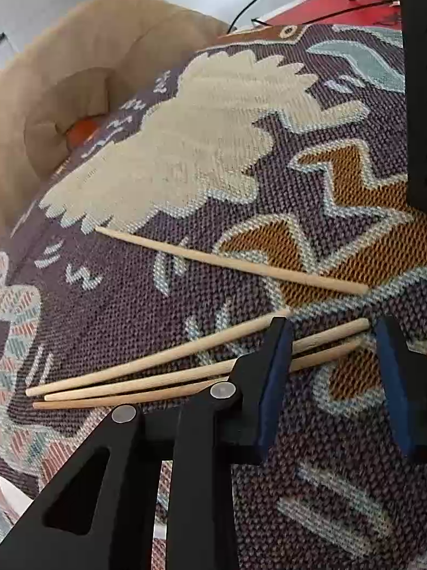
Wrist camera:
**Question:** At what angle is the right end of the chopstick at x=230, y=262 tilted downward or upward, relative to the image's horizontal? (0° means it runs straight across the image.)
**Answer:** Down by 13 degrees

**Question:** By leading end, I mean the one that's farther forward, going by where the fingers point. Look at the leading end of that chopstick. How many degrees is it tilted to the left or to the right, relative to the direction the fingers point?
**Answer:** Left by 70 degrees

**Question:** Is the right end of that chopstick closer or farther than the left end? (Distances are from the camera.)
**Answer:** Closer

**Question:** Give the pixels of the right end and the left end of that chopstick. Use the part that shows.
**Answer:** x=368, y=291 and x=94, y=229

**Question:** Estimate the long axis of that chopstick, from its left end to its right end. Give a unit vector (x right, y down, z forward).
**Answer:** x=0.79, y=0.21, z=-0.58

